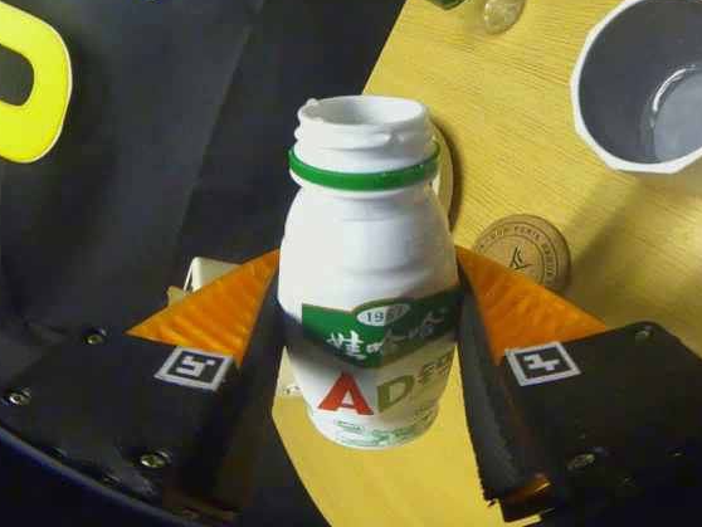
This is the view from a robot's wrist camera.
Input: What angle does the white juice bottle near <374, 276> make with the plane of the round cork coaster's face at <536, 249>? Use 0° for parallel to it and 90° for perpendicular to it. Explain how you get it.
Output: Ends: upper <358, 95>; lower <392, 449>
Axis, lower to upper (right, down, forward): (-0.08, -0.88, -0.47)
Other normal: (-0.82, -0.24, -0.52)
Result: 32°
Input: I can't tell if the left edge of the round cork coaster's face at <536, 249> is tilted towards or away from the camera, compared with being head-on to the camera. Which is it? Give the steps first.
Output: Normal (right, down, forward): (-0.82, -0.24, -0.52)
Result: Away from the camera
